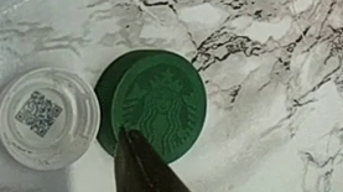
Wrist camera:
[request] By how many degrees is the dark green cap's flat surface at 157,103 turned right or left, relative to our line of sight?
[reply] right by 33°
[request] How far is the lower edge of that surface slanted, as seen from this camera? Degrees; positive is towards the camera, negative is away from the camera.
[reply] -4
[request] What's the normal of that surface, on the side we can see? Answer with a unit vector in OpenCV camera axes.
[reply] x=0.57, y=0.05, z=-0.82
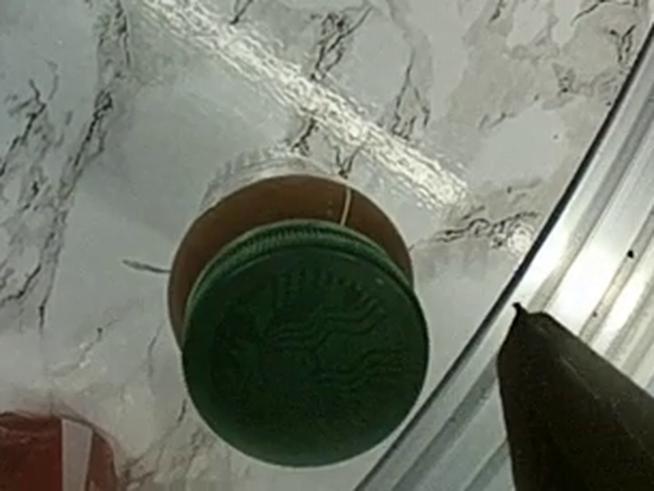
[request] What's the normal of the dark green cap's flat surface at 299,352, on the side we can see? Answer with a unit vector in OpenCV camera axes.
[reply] x=0.17, y=0.34, z=-0.92
